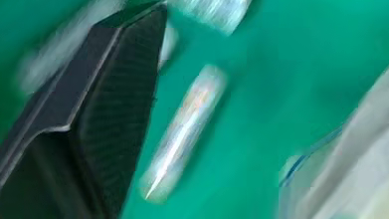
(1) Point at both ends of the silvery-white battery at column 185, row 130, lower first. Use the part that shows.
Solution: column 149, row 201 and column 216, row 67
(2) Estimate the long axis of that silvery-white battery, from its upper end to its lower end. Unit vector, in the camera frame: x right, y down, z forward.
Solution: x=-0.45, y=0.89, z=-0.02
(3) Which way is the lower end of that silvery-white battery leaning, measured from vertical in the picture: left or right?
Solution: Left
